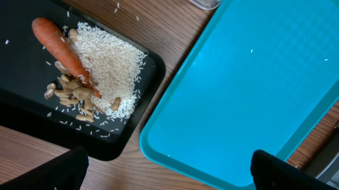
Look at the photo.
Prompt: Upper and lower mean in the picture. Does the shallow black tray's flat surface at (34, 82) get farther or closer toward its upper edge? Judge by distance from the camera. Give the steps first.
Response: Normal (right, down, forward): [0.13, 0.29, -0.95]
Result: closer

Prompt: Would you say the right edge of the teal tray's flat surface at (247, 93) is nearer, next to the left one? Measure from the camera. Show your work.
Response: Normal (right, down, forward): [0.15, 0.29, -0.95]
Result: no

